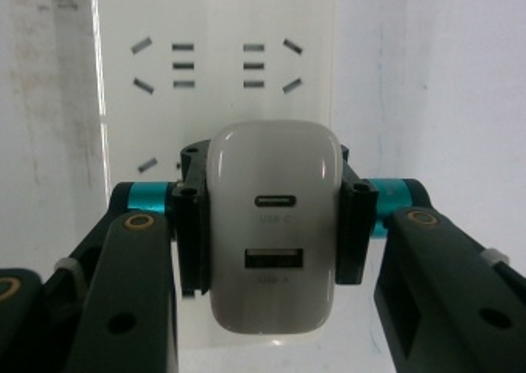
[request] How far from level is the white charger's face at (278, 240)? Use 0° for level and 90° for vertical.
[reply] 6°
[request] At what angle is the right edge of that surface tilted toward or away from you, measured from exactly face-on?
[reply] away by 7°
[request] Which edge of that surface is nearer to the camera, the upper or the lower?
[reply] upper
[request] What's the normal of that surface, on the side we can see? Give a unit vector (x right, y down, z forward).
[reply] (0.08, 0.19, -0.98)
